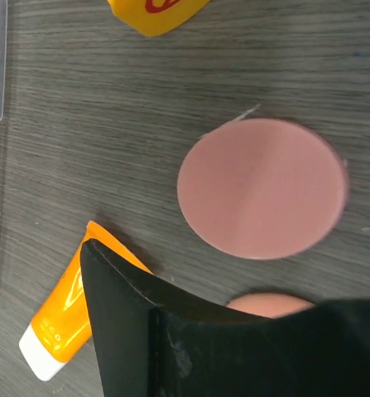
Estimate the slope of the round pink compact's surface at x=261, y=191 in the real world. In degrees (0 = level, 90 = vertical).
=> 0 deg
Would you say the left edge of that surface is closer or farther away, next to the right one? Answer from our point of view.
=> farther away
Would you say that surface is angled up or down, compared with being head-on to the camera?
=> down
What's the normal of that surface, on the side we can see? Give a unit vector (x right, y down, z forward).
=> x=-0.32, y=0.18, z=-0.93
